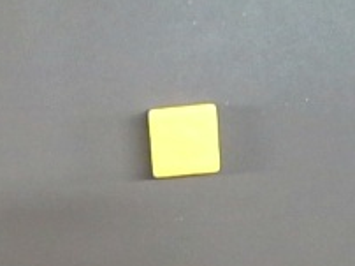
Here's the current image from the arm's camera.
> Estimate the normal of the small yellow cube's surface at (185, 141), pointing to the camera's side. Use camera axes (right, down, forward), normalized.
[-0.01, 0.03, -1.00]
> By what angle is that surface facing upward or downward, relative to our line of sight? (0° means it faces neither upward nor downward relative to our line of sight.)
down by 2 deg
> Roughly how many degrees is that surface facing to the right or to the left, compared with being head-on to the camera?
0 deg
